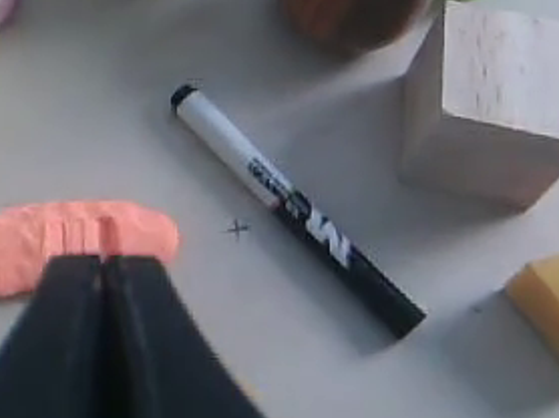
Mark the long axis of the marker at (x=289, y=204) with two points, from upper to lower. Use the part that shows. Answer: (x=176, y=90) and (x=412, y=328)
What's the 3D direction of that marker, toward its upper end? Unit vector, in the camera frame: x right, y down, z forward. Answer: [-0.69, -0.70, 0.18]
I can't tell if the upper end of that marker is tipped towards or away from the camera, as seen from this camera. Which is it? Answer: away
